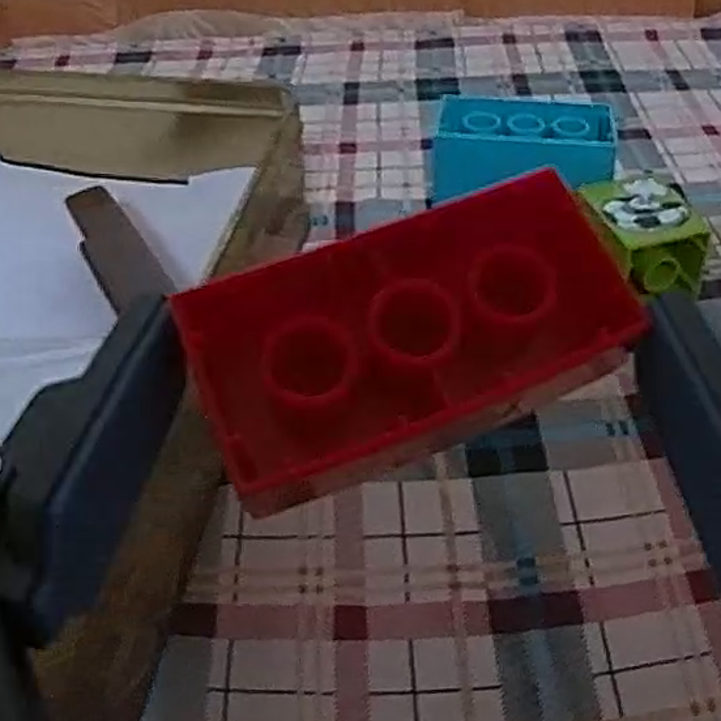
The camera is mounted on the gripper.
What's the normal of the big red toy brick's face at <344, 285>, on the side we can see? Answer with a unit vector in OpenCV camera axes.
x=0.08, y=-0.24, z=-0.97
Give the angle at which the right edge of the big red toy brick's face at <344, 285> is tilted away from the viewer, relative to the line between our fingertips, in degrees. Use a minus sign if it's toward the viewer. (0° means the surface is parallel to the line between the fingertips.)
7
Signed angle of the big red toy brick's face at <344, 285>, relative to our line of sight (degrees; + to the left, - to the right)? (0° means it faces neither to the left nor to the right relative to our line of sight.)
-4
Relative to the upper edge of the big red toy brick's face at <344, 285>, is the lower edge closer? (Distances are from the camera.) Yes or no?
Yes.
